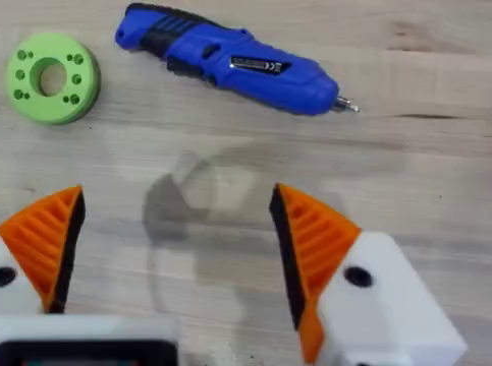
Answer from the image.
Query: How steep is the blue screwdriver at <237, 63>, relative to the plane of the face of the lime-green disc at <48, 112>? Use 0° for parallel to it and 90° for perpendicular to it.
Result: 3 deg
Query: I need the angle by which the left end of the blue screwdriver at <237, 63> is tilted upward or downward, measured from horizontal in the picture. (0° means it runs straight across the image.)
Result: up by 22 deg
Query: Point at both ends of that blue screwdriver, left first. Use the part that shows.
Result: <120, 16> and <358, 112>
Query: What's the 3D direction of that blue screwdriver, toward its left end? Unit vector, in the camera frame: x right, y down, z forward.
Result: (-0.91, -0.42, -0.03)
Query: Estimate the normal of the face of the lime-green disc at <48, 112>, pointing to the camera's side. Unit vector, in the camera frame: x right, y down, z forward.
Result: (0.07, 0.04, -1.00)
